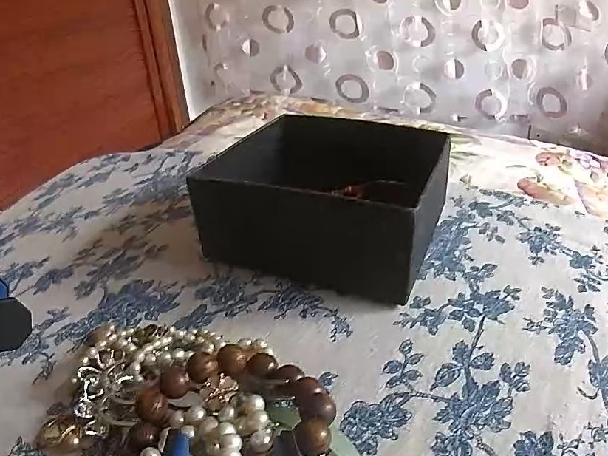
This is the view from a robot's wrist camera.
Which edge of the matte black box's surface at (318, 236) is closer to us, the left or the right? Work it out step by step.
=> Normal (right, down, forward): [-0.40, 0.49, -0.78]
Result: Right
